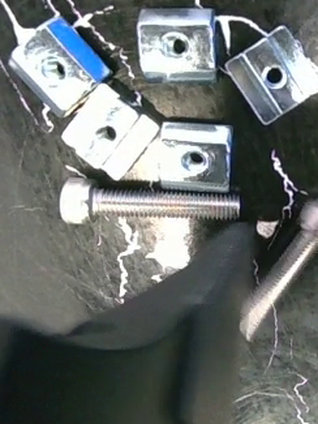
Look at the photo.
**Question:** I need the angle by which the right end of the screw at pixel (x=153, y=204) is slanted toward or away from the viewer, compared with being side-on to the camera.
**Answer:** Toward the viewer by 16 deg.

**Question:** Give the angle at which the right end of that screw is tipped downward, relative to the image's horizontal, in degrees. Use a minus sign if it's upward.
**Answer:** 2

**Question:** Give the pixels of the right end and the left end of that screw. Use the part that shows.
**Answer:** (x=239, y=207) and (x=60, y=200)

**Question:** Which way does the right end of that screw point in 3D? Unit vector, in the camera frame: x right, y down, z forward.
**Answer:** [0.96, 0.04, -0.27]

